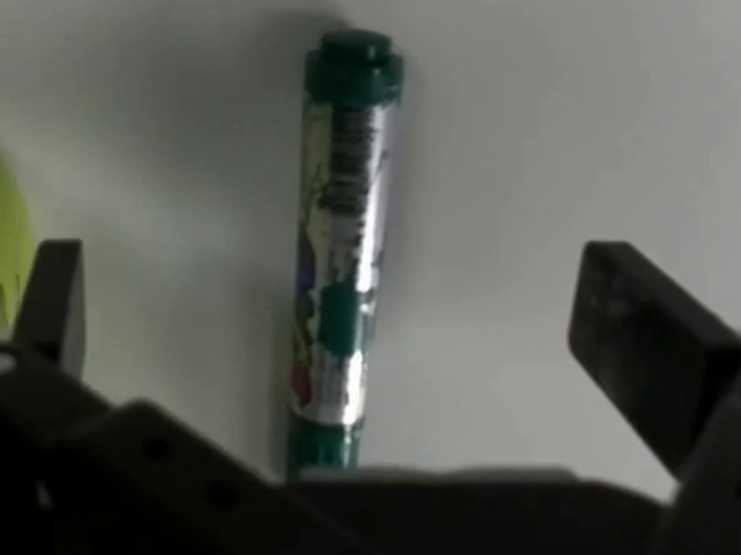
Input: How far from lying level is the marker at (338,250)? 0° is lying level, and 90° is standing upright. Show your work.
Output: Ends: lower (319,479); upper (356,31)
Axis, upper to lower (right, down, forward): [-0.10, 0.88, 0.46]
Up: [0.14, 0.46, -0.88]
Result: 1°
